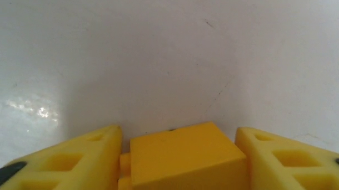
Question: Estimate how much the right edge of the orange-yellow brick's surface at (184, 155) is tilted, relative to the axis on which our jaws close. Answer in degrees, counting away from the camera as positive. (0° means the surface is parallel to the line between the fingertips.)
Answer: -4

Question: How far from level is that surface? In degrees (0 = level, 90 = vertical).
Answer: 90°

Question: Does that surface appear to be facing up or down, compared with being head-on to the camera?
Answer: Up

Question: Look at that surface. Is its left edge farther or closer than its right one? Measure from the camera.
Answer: Farther

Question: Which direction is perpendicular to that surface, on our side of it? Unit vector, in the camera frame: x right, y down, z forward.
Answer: [-0.09, -0.96, -0.27]

